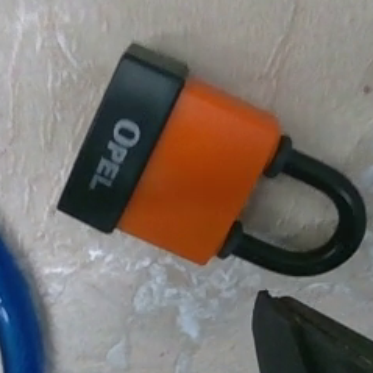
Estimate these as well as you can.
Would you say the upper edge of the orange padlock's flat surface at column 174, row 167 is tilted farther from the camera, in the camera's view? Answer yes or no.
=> No.
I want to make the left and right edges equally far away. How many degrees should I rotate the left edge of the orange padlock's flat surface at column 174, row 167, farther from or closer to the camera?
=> Turn it closer to the camera by 5 degrees.
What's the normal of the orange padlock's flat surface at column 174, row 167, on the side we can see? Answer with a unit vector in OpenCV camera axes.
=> x=-0.06, y=0.39, z=-0.92
